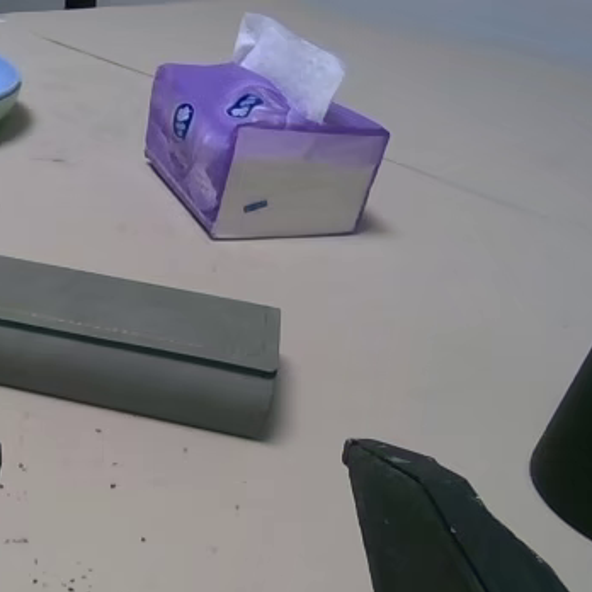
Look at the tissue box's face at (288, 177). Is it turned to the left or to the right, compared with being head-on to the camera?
to the right
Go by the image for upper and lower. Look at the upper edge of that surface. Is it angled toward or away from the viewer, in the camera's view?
toward the viewer
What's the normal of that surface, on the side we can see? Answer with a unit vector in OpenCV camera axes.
[0.46, 0.49, -0.74]
